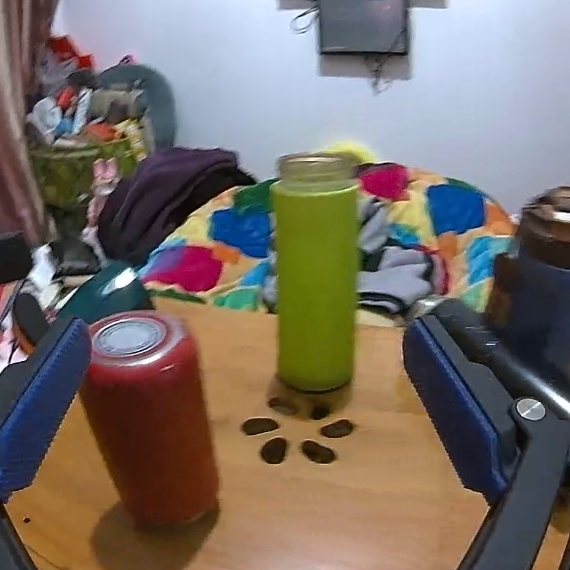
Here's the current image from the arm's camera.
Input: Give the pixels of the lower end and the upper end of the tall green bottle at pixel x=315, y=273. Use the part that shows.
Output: x=313, y=391 and x=312, y=154
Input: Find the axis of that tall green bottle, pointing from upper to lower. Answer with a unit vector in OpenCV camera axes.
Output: [0.03, 0.91, 0.42]
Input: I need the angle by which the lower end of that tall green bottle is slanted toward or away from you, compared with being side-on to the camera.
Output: 25° away
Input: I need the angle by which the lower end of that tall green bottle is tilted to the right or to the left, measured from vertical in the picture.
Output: 0°
